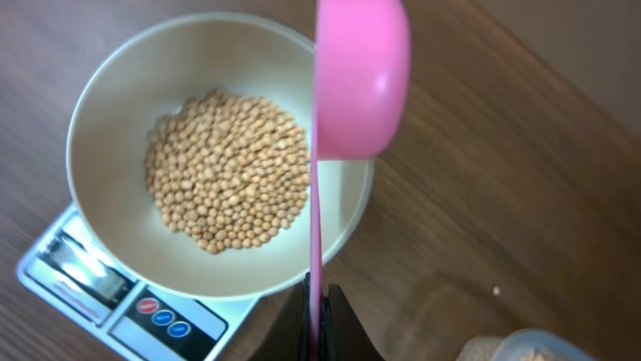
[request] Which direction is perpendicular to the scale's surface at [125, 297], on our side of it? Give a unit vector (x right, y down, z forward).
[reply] (0.15, -0.09, -0.99)
